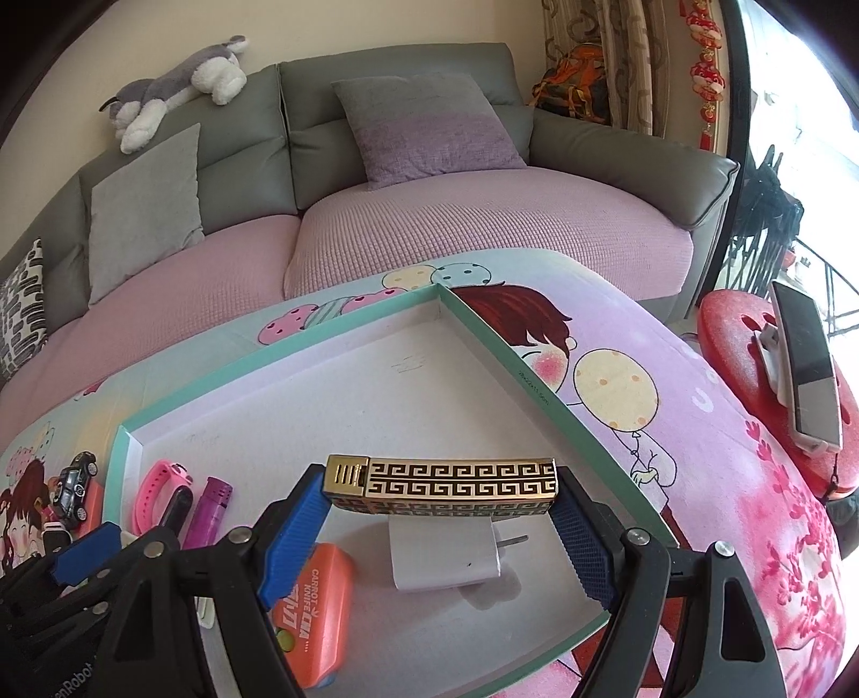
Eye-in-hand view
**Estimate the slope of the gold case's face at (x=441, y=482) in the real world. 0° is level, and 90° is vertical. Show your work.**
Normal (right, down, forward): (-0.06, -0.70, -0.71)
Up: (-0.10, -0.75, -0.65)
Result: 5°

